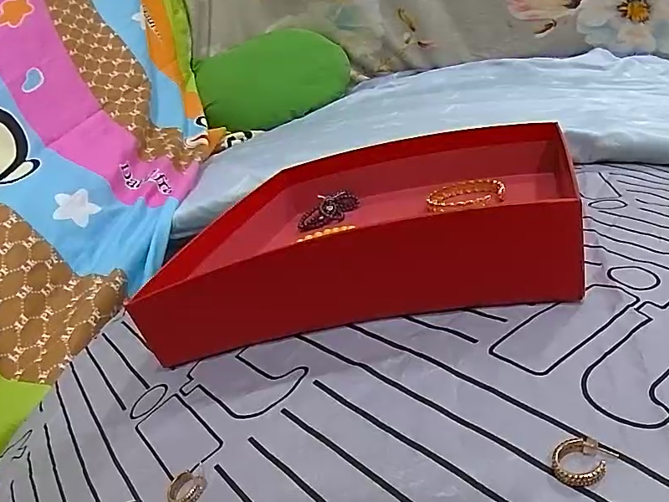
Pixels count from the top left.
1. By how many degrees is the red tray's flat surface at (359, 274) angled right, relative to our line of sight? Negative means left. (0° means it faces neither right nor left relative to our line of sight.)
-15
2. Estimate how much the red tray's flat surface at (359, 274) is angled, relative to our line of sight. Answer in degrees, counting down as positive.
30
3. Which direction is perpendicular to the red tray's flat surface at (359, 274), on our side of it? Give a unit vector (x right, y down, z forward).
(-0.27, 0.44, -0.86)
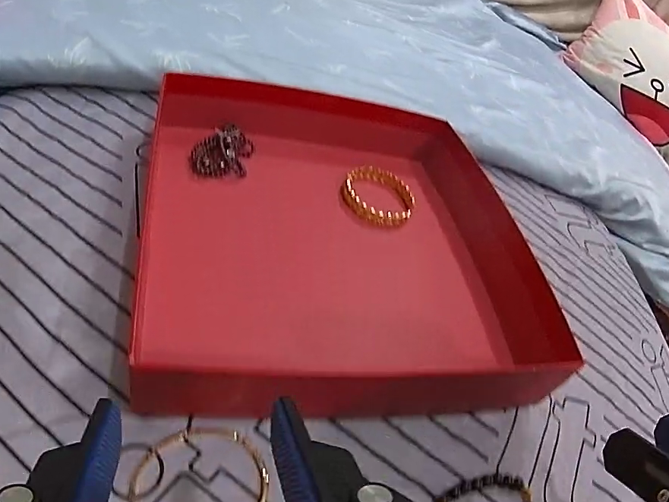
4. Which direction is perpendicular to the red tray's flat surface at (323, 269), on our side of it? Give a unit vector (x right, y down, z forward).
(0.33, -0.67, -0.67)
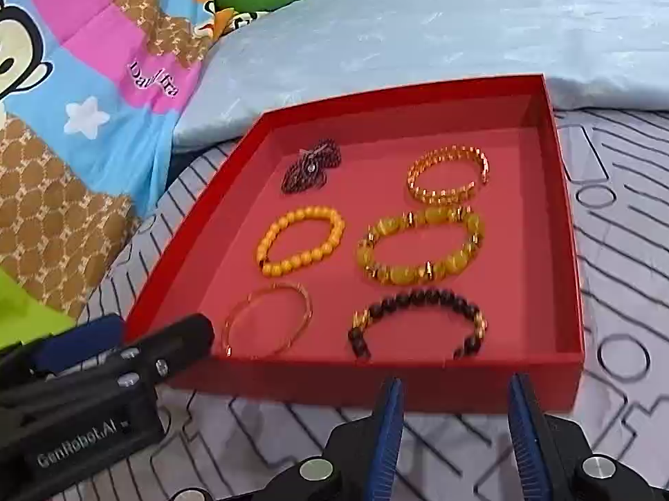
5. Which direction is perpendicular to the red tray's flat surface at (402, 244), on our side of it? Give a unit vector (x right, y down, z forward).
(-0.35, -0.68, -0.64)
